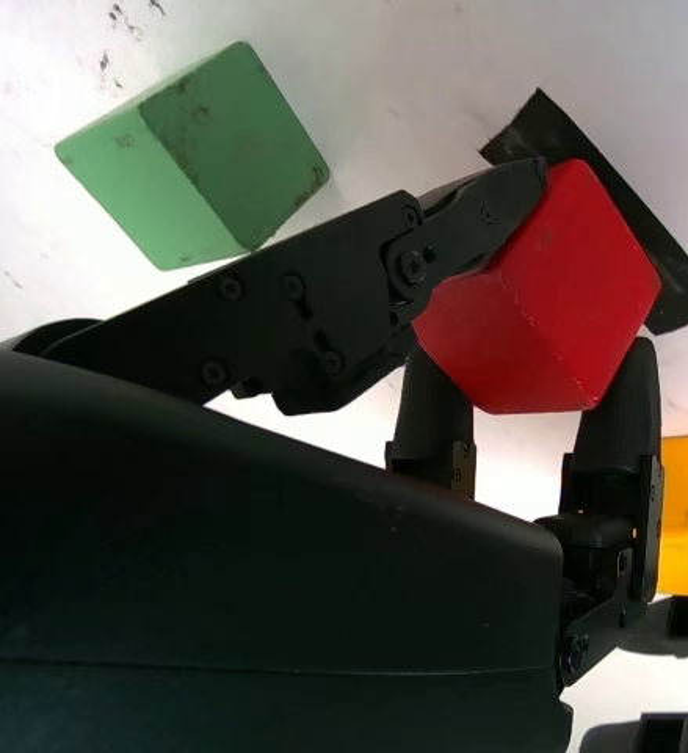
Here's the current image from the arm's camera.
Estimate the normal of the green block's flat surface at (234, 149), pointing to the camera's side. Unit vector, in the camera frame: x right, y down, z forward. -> x=0.69, y=-0.04, z=-0.72
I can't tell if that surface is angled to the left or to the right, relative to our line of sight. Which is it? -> To the right.
